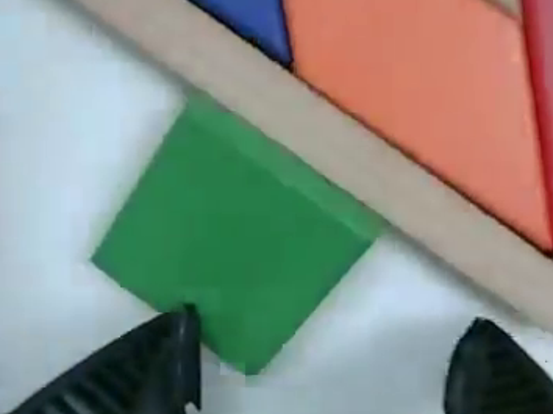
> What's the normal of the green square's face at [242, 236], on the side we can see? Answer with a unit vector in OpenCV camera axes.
(-0.05, 0.28, -0.96)
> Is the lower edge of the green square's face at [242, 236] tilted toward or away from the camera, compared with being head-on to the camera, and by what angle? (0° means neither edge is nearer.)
Away by 19 deg
